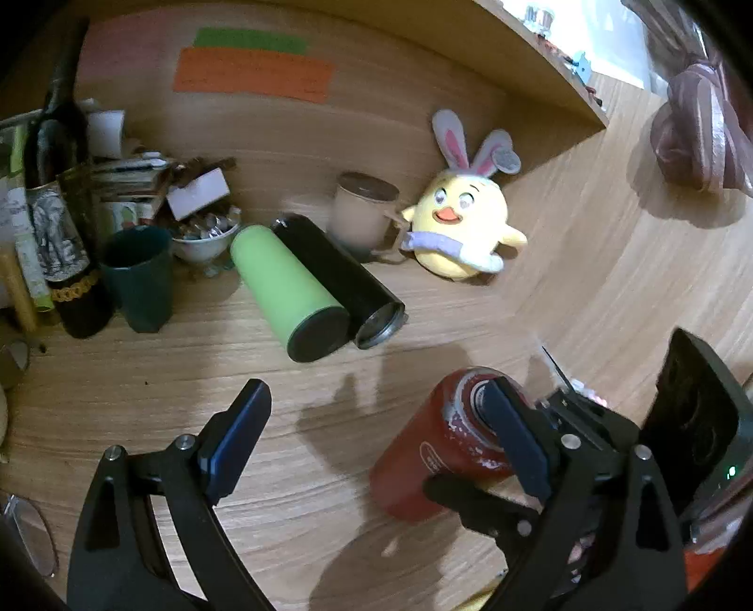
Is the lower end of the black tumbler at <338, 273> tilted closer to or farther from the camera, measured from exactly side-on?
Closer
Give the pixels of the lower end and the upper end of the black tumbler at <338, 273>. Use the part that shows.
<394, 333> and <282, 213>
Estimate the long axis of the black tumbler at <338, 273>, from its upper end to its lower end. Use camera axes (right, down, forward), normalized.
[0.62, 0.65, -0.44]
